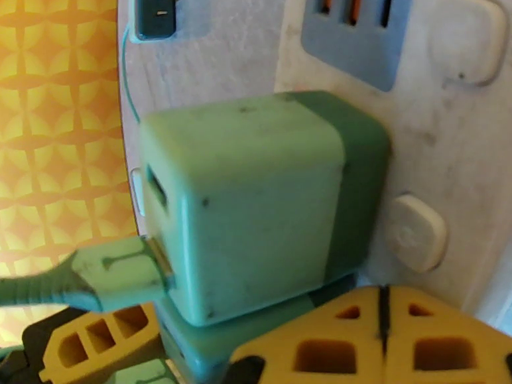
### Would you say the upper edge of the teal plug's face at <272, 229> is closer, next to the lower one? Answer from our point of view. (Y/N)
Y

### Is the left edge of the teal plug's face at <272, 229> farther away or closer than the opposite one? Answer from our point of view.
Closer.

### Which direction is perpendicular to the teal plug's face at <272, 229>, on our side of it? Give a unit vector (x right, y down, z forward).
[0.41, 0.52, -0.75]

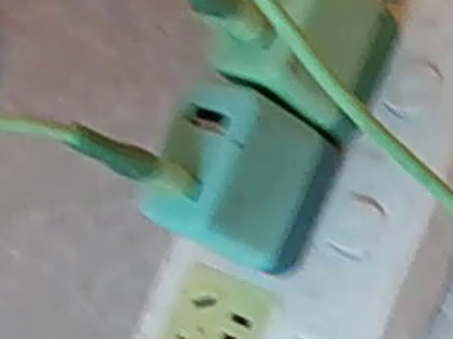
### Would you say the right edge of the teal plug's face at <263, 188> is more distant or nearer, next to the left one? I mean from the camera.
More distant.

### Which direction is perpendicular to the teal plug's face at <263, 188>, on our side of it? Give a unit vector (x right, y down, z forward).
[0.69, 0.23, -0.69]

